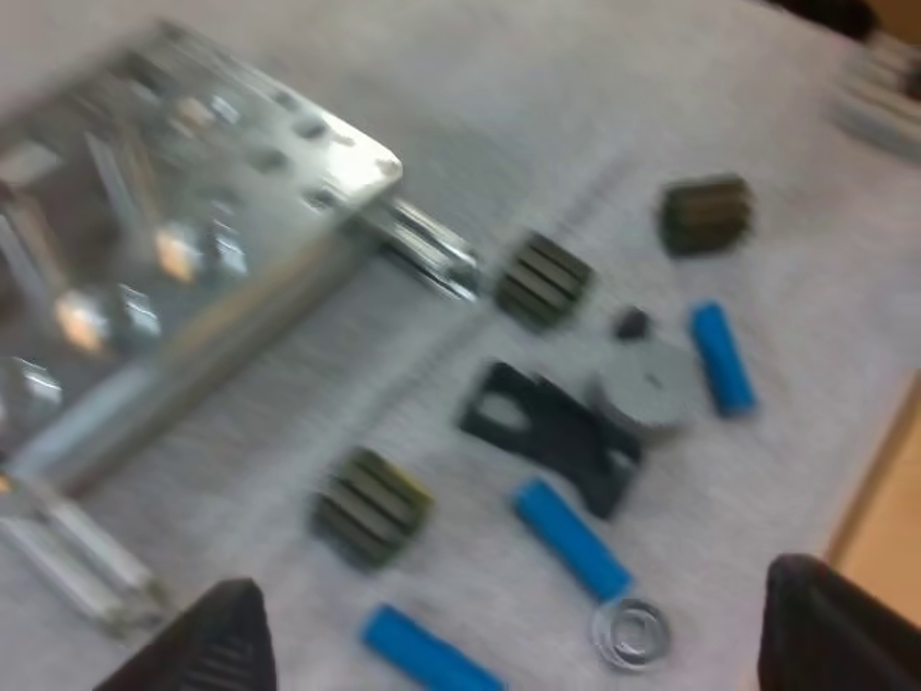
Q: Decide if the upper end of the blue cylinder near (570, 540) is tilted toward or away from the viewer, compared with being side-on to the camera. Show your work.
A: Ends: upper (522, 486); lower (621, 596)
Axis, lower to upper (right, down, forward): [-0.63, -0.68, 0.38]
Result: Away from the viewer
